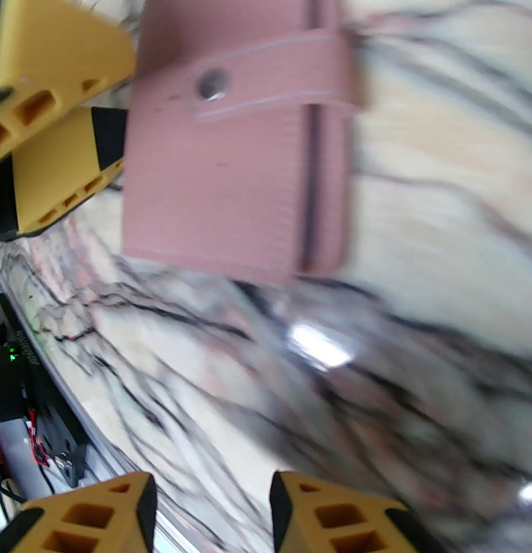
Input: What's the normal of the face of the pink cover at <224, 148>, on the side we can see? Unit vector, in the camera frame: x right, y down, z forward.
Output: [-0.50, 0.13, -0.85]
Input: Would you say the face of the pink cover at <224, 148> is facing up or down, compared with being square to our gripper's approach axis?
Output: Up
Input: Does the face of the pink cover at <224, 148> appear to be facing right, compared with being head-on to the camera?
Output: No
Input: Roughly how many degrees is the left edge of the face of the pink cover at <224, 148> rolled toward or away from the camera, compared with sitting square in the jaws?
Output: 38 degrees away
